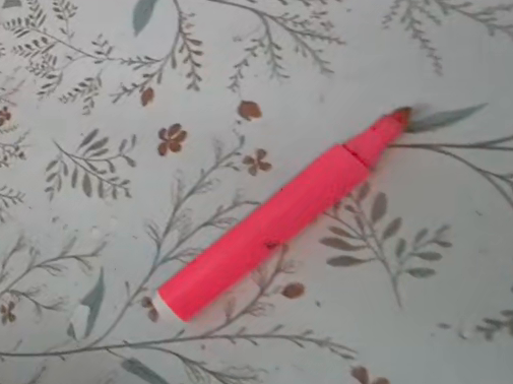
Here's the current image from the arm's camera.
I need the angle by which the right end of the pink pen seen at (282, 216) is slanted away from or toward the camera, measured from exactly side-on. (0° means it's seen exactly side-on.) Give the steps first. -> Ends: right (412, 112); left (166, 309)
Axis, left to right (right, down, forward): x=0.74, y=-0.68, z=-0.04
Result: toward by 2°
